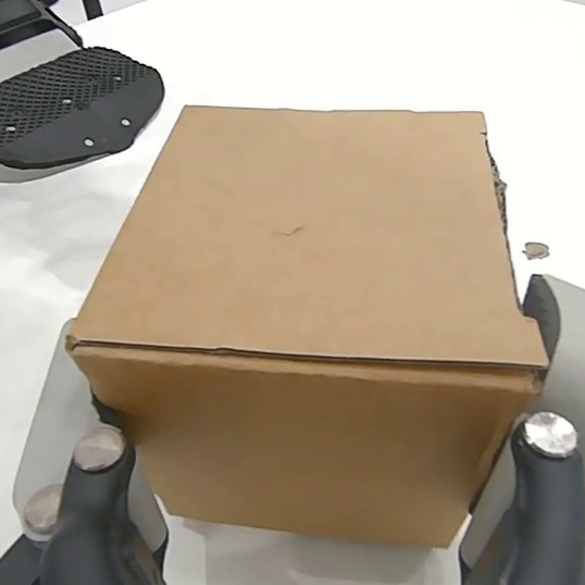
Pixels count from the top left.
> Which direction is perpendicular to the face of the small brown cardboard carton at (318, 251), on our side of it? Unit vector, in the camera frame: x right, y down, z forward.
(-0.08, -0.65, -0.75)
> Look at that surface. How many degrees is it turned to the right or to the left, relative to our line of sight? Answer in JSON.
{"direction": "left", "degrees": 4}
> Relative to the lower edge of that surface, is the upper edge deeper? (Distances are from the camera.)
Yes.
